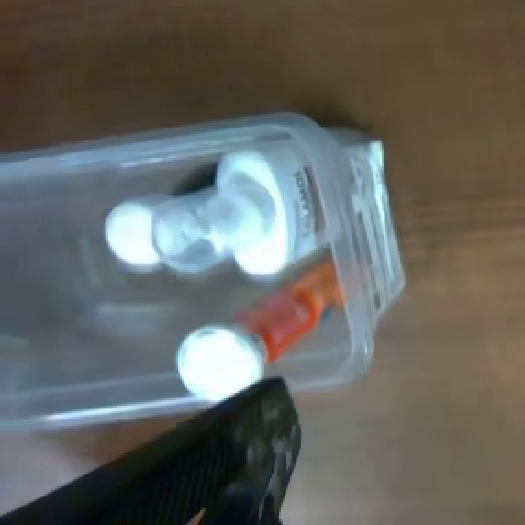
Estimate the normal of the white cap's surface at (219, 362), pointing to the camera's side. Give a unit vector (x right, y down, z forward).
[-0.44, 0.29, -0.85]
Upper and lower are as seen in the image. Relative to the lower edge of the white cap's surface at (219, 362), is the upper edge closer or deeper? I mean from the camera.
closer
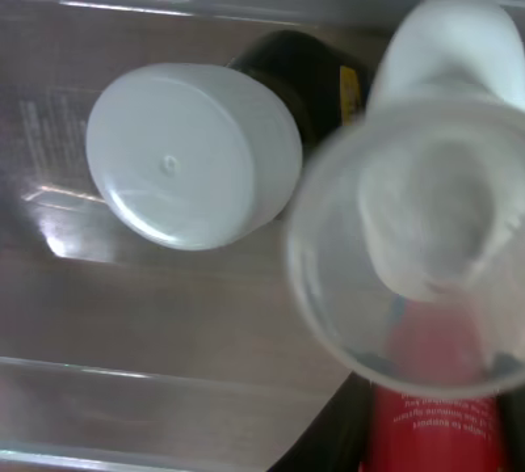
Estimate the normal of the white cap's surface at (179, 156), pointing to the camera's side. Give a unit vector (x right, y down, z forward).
[-0.35, 0.30, -0.89]
